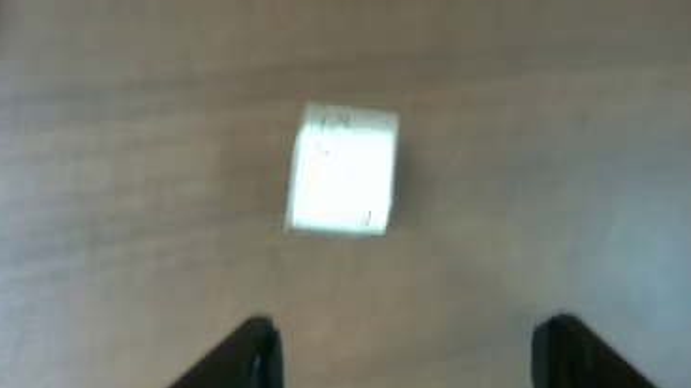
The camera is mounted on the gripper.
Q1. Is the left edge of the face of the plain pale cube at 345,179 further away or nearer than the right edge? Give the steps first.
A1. Normal (right, down, forward): [0.21, -0.02, -0.98]
Result: nearer

